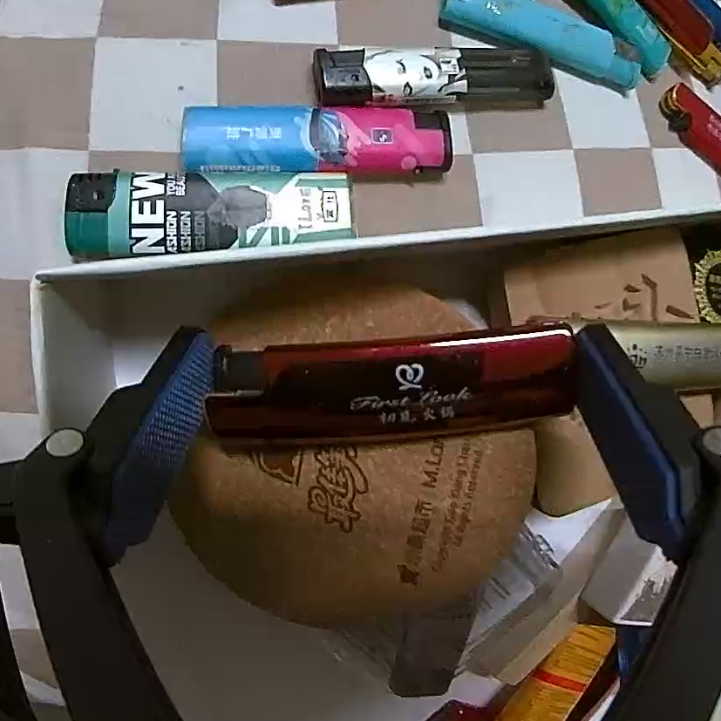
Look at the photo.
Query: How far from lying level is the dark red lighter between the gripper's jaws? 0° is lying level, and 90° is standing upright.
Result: 17°
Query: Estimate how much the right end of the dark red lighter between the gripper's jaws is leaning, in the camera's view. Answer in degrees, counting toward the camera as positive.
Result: 1
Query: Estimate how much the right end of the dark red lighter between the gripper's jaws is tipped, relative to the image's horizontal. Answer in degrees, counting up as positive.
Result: 5
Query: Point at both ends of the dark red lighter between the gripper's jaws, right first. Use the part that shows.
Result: (578, 368) and (205, 399)
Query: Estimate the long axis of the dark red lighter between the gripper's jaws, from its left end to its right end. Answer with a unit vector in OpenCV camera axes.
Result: [0.99, -0.08, -0.07]
